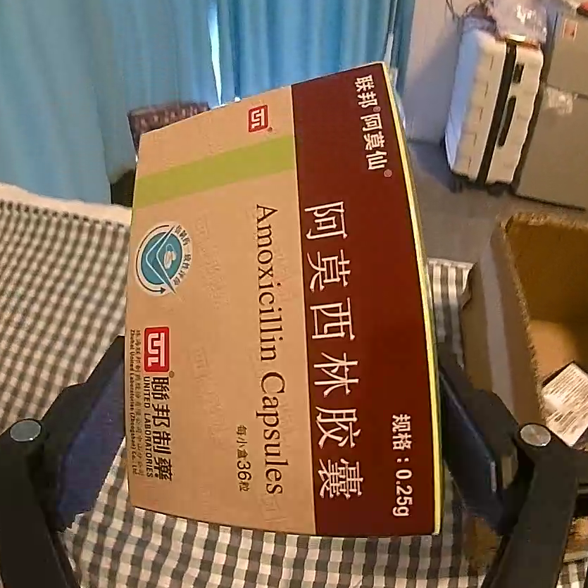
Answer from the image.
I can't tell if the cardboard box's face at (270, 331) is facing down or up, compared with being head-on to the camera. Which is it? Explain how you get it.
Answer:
Normal (right, down, forward): (-0.35, -0.22, -0.91)
Result: Up.
